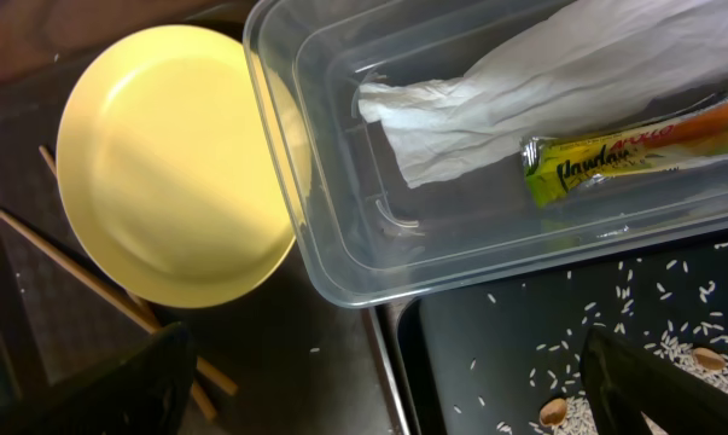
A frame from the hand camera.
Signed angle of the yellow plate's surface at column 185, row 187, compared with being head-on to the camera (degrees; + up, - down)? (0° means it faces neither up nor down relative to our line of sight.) -3
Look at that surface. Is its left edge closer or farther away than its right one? farther away
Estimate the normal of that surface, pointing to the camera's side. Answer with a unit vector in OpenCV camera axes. [-0.19, 0.11, -0.98]
